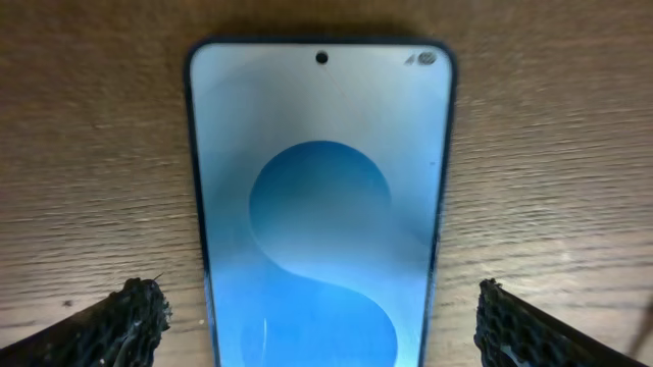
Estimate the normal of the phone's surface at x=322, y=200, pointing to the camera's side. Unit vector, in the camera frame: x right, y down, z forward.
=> x=0.03, y=0.29, z=-0.96
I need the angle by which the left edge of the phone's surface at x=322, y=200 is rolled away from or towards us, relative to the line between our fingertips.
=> towards by 2°
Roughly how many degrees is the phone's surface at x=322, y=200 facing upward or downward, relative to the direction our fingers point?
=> up by 9°
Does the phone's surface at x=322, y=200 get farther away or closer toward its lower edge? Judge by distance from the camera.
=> farther away
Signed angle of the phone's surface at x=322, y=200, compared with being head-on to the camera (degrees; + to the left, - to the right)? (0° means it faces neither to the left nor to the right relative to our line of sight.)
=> -1
